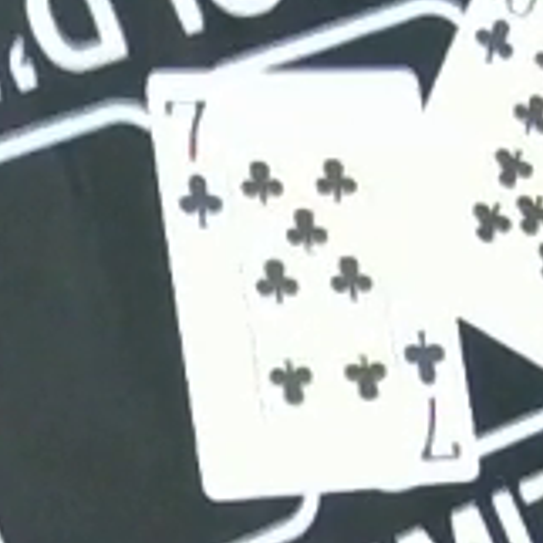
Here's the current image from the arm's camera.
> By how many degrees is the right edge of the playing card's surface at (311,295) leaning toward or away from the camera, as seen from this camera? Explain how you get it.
Normal (right, down, forward): [0.51, -0.31, -0.80]
Result: 34 degrees away from the camera
